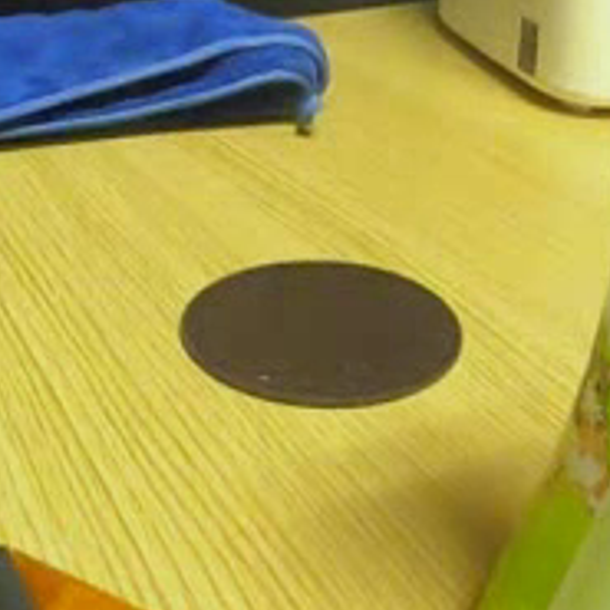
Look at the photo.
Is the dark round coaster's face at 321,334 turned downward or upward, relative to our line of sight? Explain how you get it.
Normal (right, down, forward): (0.06, -0.84, -0.53)
Result: up
